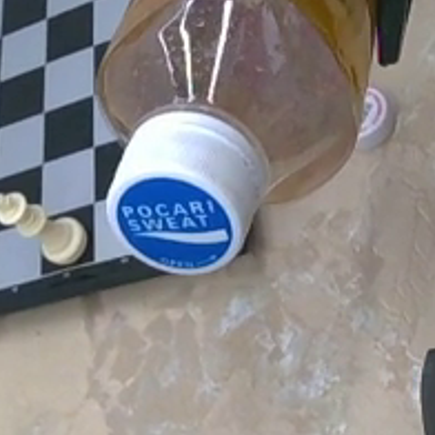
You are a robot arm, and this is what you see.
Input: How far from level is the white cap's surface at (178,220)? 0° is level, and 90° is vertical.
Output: 59°.
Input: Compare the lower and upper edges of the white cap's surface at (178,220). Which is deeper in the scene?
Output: Lower.
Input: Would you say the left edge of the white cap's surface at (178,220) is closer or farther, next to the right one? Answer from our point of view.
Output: Farther.
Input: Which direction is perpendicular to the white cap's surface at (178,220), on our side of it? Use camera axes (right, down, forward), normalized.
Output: (-0.24, 0.59, -0.77)
